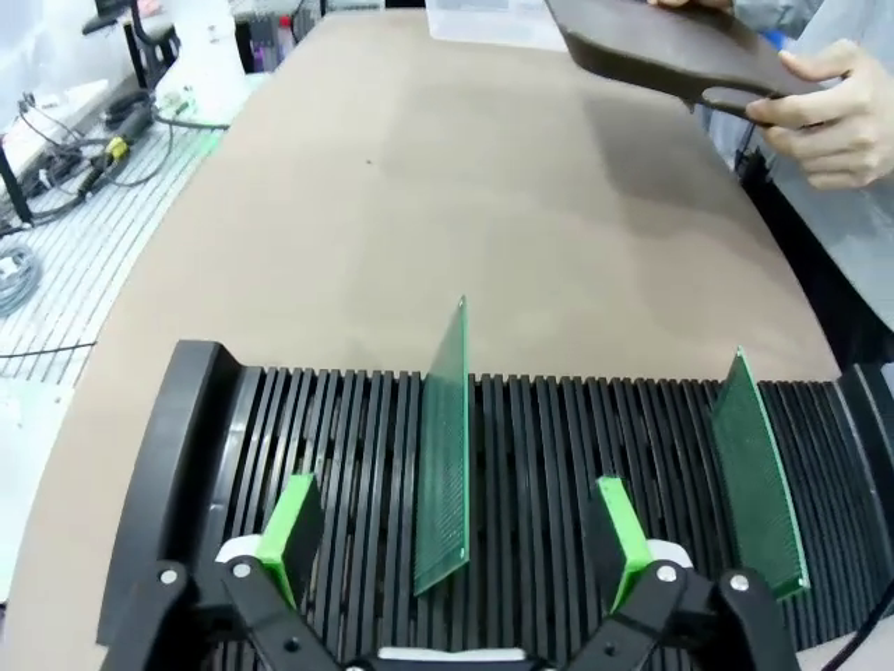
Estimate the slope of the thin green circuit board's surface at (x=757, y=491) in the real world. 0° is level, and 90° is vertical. 75°
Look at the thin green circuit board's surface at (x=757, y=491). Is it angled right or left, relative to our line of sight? Left
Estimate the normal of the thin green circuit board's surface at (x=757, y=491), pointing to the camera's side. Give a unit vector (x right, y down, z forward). (-0.97, 0.12, 0.20)
